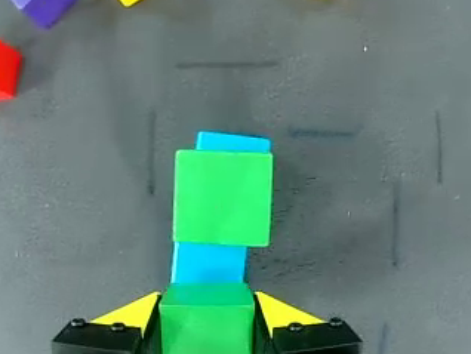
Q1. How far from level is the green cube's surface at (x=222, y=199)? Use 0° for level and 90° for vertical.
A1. 1°

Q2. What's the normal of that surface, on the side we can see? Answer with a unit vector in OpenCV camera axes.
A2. [0.01, -0.01, -1.00]

